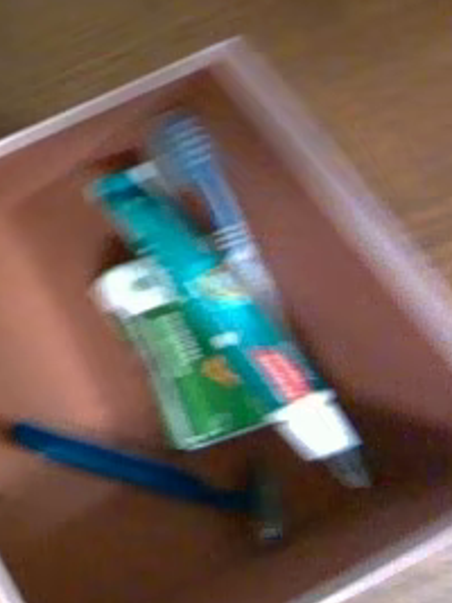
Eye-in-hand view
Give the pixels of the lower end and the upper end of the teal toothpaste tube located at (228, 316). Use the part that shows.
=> (366, 484) and (110, 171)
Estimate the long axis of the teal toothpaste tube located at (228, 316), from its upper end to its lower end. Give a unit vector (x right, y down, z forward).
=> x=0.58, y=0.81, z=-0.10
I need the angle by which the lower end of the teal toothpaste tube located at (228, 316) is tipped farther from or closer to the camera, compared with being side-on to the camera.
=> Closer by 5 degrees
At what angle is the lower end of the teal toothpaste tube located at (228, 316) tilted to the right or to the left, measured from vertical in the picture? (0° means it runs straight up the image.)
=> Right by 39 degrees
